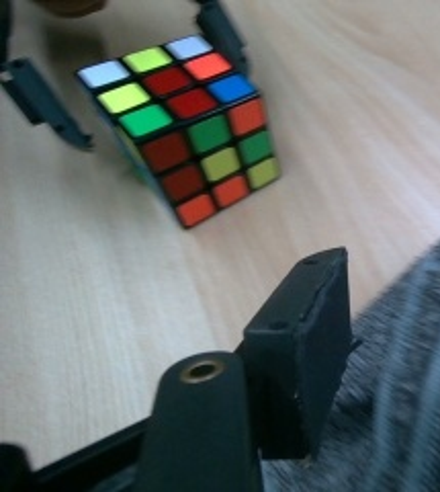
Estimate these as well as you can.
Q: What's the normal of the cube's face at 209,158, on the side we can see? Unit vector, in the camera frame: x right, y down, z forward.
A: [0.45, 0.64, -0.62]
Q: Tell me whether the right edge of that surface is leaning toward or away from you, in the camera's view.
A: Away from me.
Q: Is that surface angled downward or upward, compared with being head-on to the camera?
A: Downward.
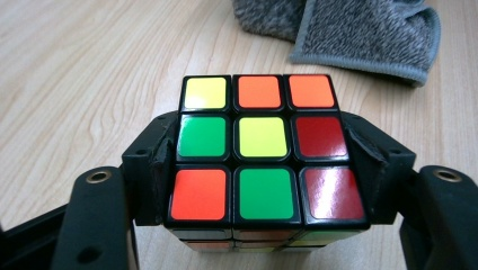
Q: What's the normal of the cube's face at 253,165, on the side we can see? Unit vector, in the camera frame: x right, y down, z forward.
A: [-0.05, -0.55, -0.84]
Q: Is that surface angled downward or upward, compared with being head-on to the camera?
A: Upward.
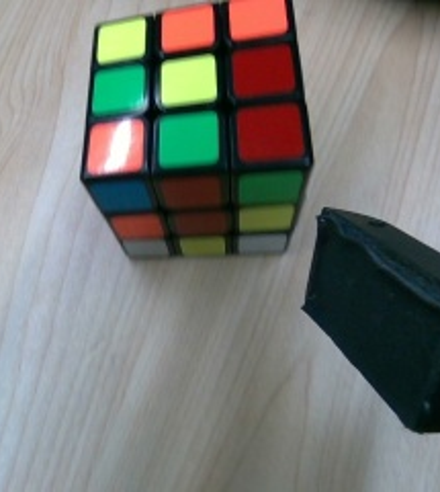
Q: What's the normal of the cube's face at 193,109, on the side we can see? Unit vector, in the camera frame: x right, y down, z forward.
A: [-0.03, -0.34, -0.94]
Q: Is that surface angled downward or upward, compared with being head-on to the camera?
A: Upward.
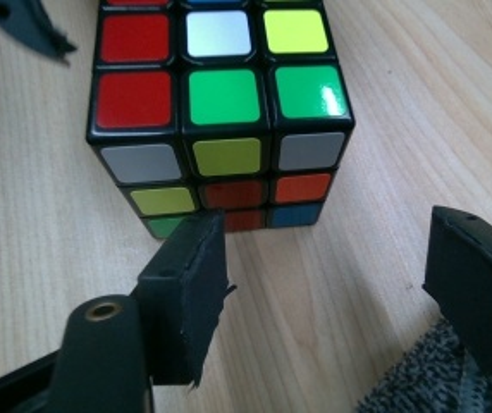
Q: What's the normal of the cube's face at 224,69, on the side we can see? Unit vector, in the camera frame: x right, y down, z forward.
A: [-0.01, -0.39, -0.92]
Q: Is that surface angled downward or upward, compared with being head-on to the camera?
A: Upward.
